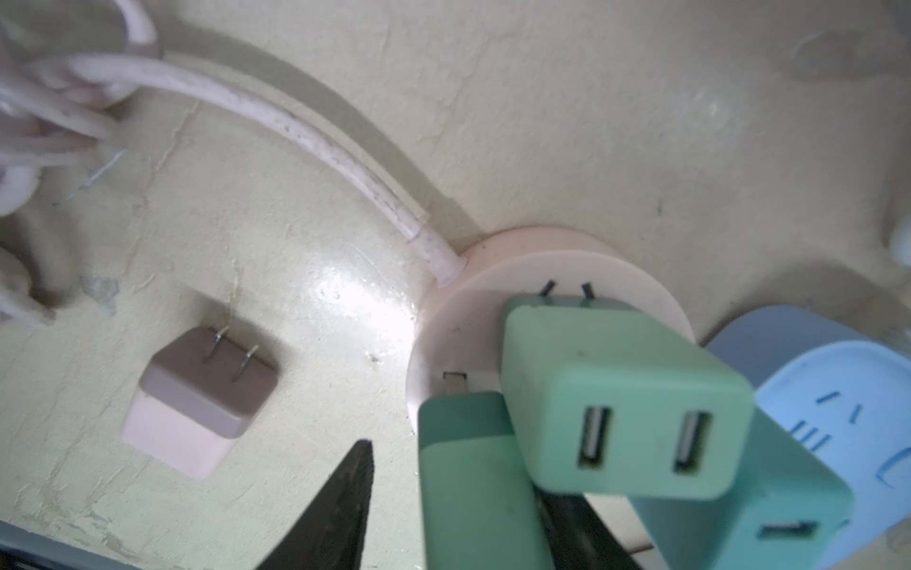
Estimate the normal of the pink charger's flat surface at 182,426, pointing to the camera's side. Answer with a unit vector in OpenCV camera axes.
x=-0.02, y=0.39, z=-0.92
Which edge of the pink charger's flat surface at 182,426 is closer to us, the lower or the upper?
upper
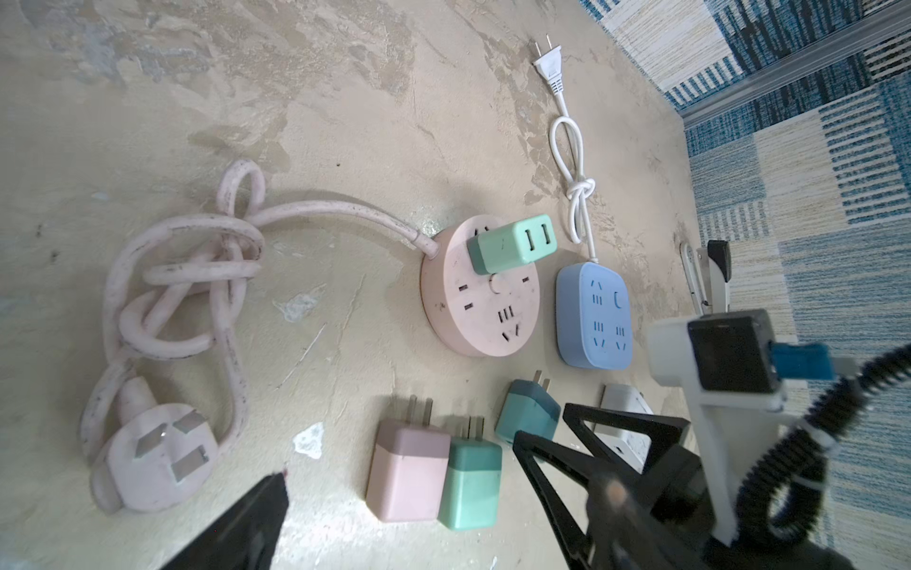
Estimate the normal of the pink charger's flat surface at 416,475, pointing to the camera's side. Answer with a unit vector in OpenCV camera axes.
x=0.60, y=-0.11, z=-0.79
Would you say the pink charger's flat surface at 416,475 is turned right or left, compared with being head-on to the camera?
right
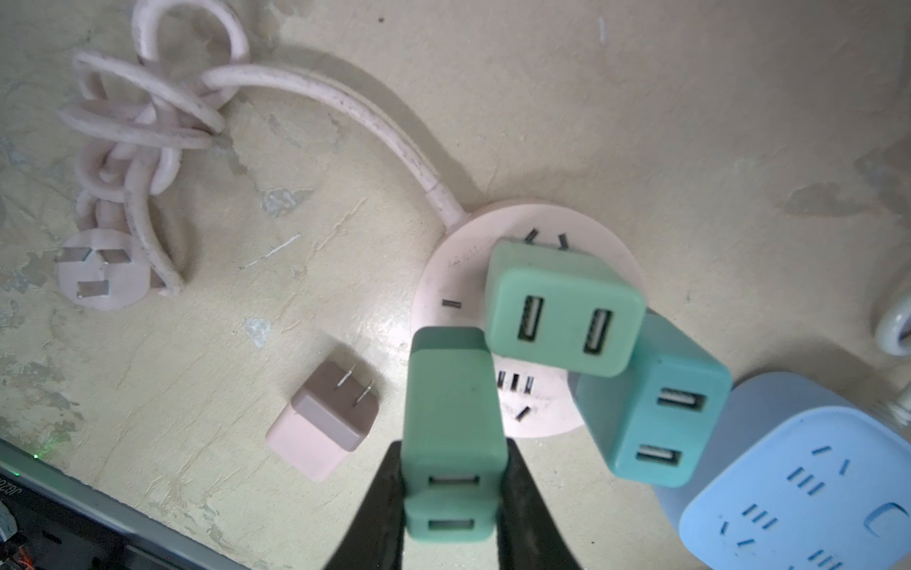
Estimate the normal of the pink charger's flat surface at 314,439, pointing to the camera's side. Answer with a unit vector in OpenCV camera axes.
x=-0.10, y=0.31, z=-0.94
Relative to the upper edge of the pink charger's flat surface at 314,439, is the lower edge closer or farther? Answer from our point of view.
farther
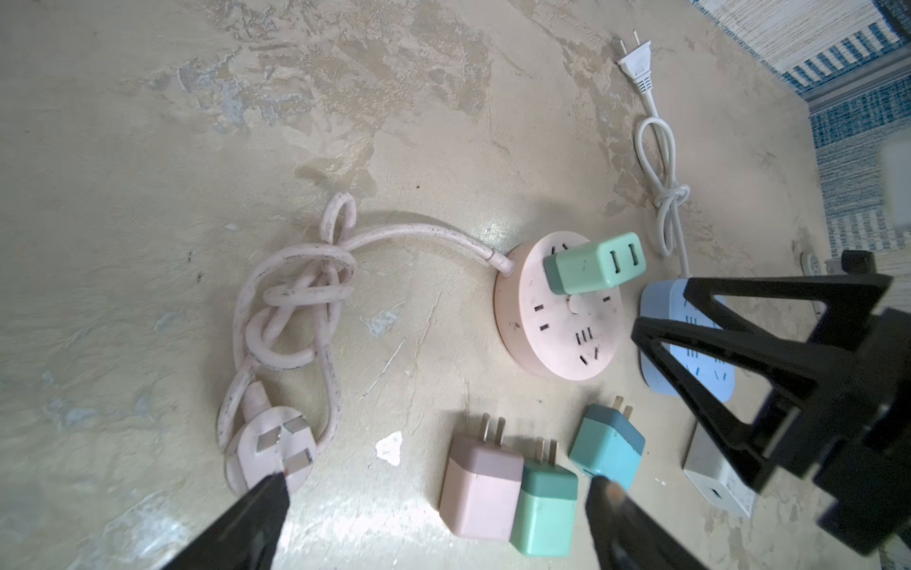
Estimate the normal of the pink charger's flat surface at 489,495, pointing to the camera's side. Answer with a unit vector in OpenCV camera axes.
x=0.44, y=-0.10, z=-0.89
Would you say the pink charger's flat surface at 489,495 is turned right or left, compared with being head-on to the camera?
right
